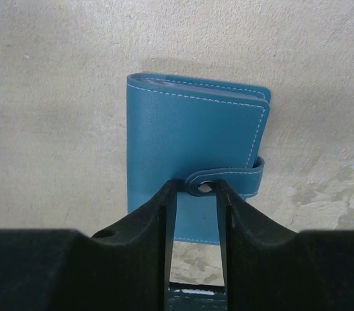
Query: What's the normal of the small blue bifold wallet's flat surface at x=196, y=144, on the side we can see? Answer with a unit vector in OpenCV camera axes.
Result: x=-0.11, y=0.48, z=-0.87
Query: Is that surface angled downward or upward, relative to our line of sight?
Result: Downward.
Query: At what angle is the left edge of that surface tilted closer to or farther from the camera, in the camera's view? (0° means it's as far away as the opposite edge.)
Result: 3 degrees farther from the camera.
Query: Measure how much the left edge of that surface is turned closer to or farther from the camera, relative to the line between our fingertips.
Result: 2 degrees farther from the camera.
